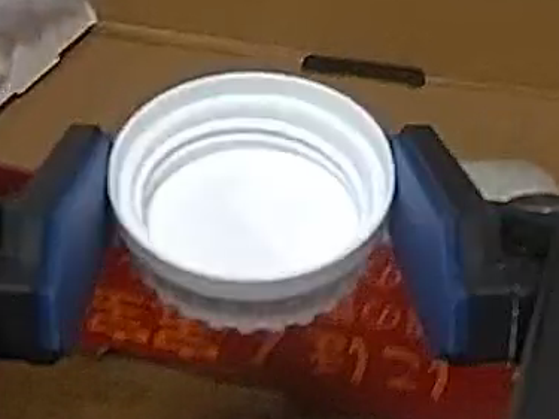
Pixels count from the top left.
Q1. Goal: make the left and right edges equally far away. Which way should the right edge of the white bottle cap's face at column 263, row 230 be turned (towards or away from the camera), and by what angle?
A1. turn it 3° towards the camera

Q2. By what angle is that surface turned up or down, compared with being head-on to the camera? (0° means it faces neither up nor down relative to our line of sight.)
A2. 40° up

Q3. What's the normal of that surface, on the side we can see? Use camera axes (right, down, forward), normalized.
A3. x=0.04, y=-0.65, z=-0.75

